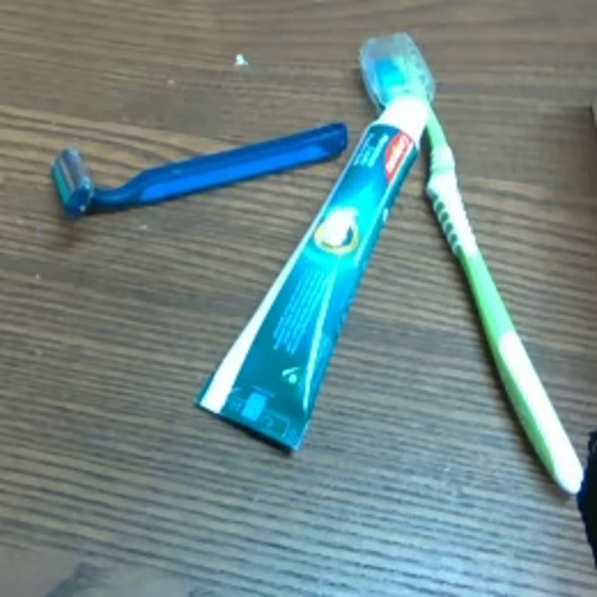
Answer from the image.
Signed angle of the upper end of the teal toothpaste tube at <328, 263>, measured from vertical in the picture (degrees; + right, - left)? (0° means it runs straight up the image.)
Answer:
27
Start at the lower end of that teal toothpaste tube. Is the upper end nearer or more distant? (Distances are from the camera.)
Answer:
more distant
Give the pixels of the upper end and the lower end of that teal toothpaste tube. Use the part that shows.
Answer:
<414, 97> and <242, 430>
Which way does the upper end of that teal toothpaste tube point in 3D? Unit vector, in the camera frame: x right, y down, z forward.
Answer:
x=0.43, y=-0.80, z=0.42
